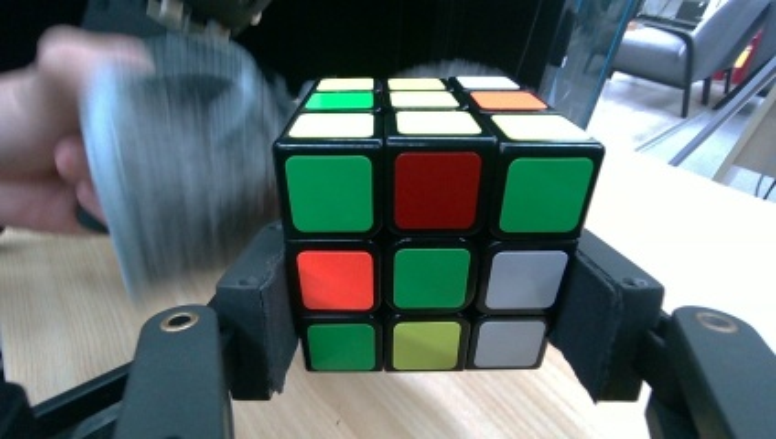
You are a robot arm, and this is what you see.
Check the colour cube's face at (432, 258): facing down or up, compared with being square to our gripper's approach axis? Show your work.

Normal (right, down, forward): x=0.03, y=0.48, z=-0.88
Fingers: x=-0.01, y=-0.31, z=0.95
Result: Down

